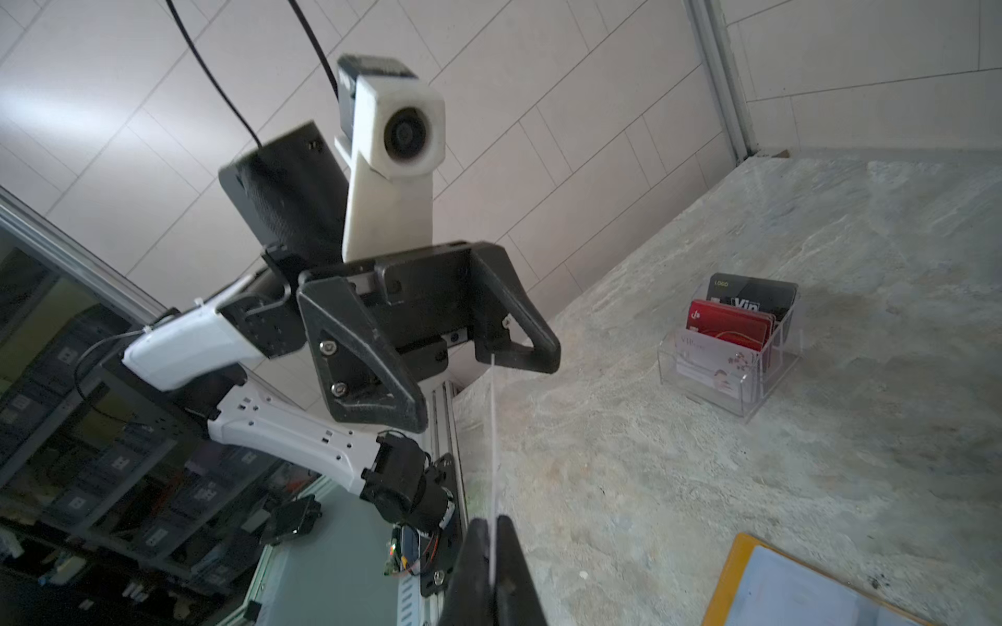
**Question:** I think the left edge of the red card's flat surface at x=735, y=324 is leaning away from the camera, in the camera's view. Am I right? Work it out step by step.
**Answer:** Normal (right, down, forward): [-0.91, 0.05, -0.40]
Result: yes

